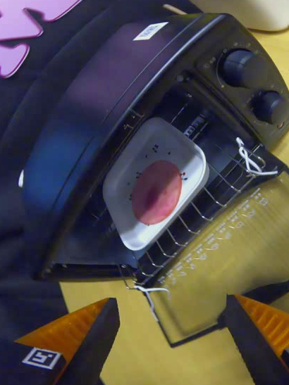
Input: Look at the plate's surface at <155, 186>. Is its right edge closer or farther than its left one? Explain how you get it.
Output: Normal (right, down, forward): [-0.73, -0.24, -0.64]
Result: Closer.
